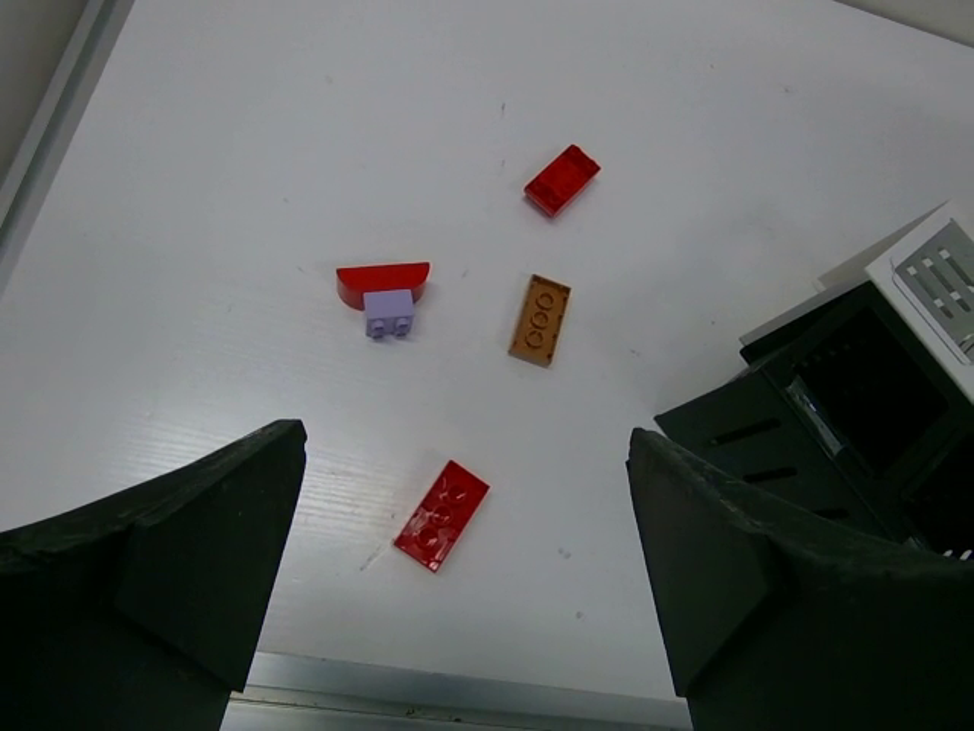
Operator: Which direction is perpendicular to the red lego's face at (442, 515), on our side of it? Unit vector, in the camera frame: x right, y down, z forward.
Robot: (0.25, -0.23, -0.94)
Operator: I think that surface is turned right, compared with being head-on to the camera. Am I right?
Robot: yes
